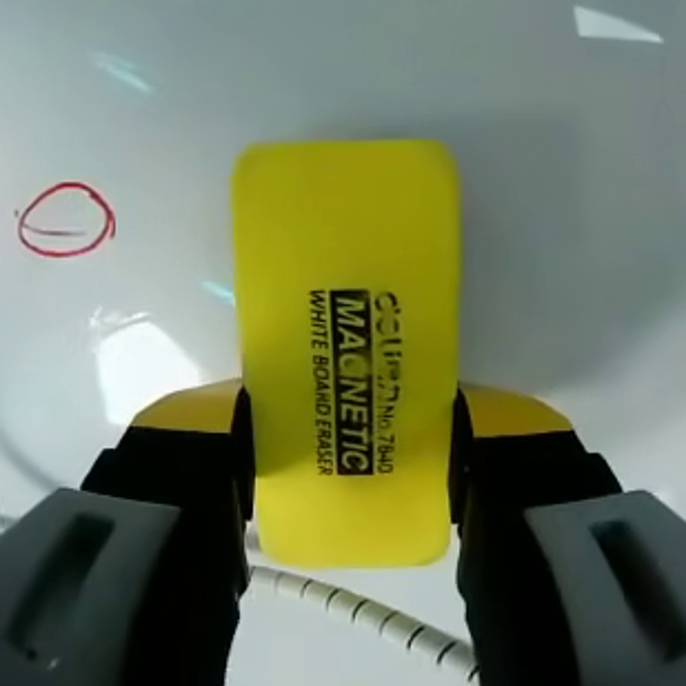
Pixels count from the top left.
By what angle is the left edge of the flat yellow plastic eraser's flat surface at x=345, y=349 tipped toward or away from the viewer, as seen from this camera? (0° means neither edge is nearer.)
Away by 2 deg.
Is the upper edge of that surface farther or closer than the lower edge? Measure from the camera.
Closer.
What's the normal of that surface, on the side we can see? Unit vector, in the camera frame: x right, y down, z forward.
x=-0.04, y=0.28, z=-0.96
